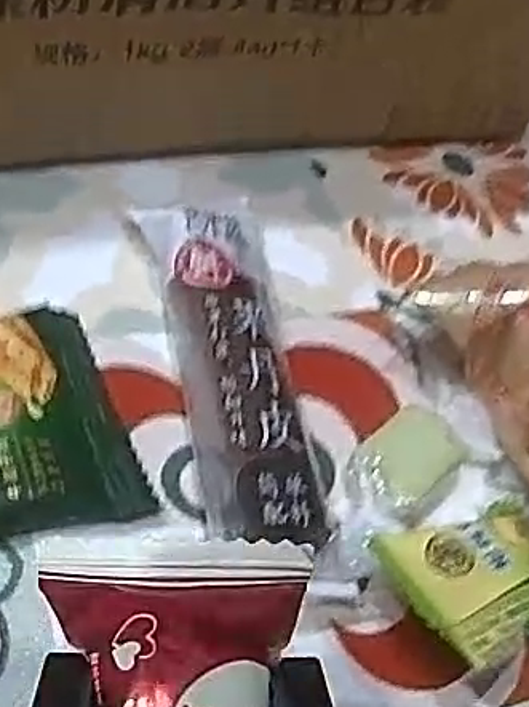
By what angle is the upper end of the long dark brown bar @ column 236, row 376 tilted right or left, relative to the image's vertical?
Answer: Left by 12 deg
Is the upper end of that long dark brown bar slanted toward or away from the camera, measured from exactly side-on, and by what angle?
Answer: Away by 37 deg
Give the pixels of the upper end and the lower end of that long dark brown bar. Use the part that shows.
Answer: column 196, row 192 and column 274, row 560
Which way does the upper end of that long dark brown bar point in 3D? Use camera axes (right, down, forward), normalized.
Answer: (-0.18, -0.78, 0.59)
